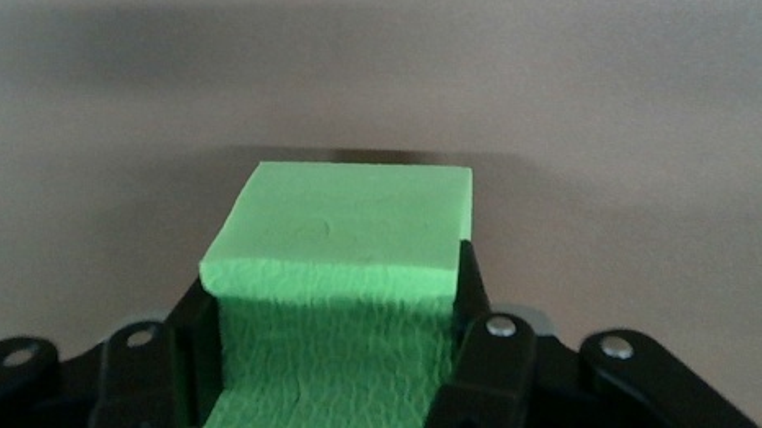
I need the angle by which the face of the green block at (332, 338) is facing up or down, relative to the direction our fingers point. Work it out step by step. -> Normal (right, down, forward): (-0.06, 0.43, -0.90)
Fingers: (0.00, -0.38, 0.93)
Result: Down by 3°
